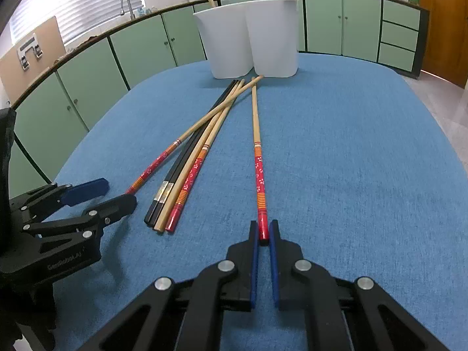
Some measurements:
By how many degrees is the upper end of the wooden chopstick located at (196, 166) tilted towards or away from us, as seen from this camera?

Away from us by 39°

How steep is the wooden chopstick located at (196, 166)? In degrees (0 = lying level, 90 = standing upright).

0°

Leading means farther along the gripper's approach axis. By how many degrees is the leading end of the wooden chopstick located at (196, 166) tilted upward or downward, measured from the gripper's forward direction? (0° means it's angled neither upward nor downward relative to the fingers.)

Upward by 37°

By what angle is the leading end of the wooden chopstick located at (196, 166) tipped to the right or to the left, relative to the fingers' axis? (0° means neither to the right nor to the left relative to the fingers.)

To the right by 13°

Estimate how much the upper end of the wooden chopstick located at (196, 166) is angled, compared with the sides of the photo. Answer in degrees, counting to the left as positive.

-26

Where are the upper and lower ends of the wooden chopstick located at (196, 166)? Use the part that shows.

(230, 104) and (168, 231)

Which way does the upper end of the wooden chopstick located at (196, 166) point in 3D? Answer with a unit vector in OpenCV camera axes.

x=0.26, y=-0.77, z=0.58

